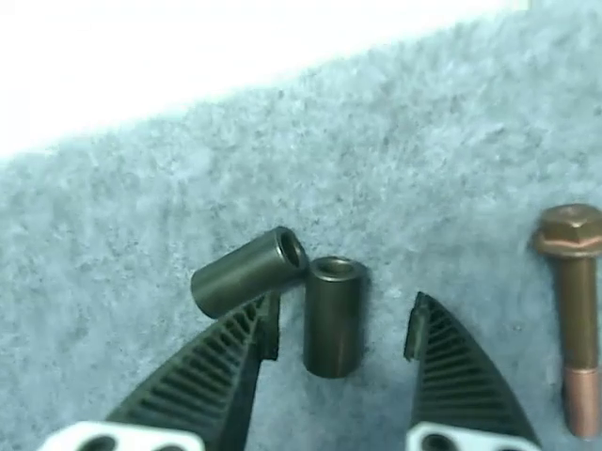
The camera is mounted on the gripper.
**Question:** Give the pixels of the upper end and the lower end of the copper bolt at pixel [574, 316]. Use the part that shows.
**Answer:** [566, 204] and [581, 437]

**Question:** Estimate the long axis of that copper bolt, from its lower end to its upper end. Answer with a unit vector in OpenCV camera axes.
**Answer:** [-0.27, -0.91, -0.31]

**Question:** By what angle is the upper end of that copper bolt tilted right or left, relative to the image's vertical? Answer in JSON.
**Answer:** {"direction": "left", "degrees": 4}

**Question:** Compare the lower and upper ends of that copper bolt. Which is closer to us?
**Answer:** The upper end

